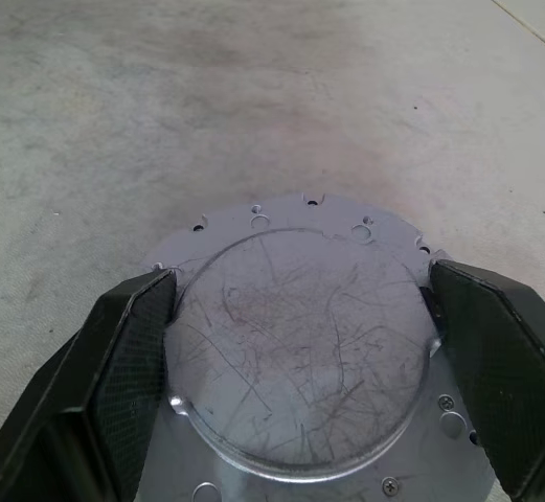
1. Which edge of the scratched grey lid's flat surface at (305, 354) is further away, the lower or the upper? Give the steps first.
Normal (right, down, forward): x=-0.01, y=-0.60, z=-0.80
Result: the upper edge
